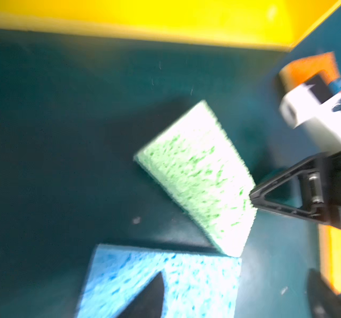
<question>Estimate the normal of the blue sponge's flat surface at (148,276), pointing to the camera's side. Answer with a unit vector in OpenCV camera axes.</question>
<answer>x=0.19, y=-0.24, z=-0.95</answer>
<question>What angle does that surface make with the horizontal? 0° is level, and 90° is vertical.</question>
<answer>4°.</answer>
